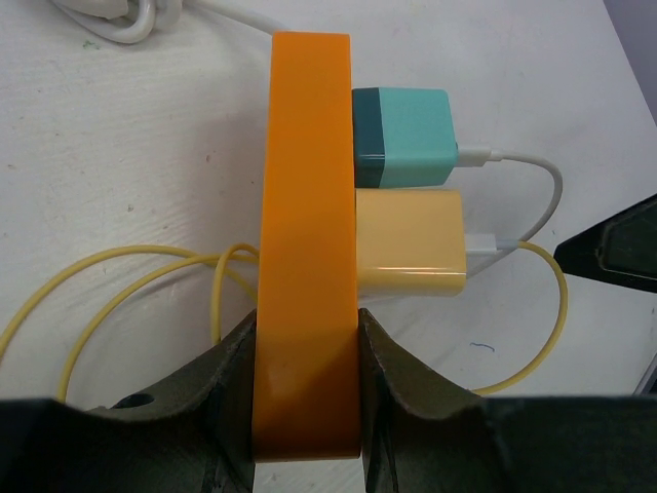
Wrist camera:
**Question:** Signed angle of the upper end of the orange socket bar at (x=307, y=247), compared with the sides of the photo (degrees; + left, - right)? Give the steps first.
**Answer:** Ends: upper (x=316, y=33); lower (x=300, y=459)
Result: -2

